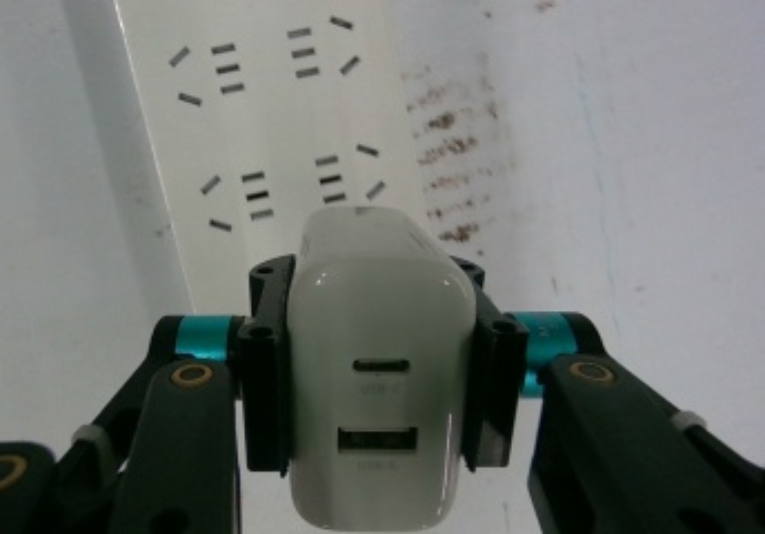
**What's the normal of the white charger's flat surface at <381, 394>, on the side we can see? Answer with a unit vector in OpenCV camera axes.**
(0.15, 0.24, -0.96)

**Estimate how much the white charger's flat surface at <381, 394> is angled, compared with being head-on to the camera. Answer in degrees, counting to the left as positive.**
-9

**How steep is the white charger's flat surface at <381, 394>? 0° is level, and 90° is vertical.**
7 degrees

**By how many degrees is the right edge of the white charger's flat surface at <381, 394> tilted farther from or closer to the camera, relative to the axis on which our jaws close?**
0 degrees

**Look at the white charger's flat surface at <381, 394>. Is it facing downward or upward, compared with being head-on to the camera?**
down

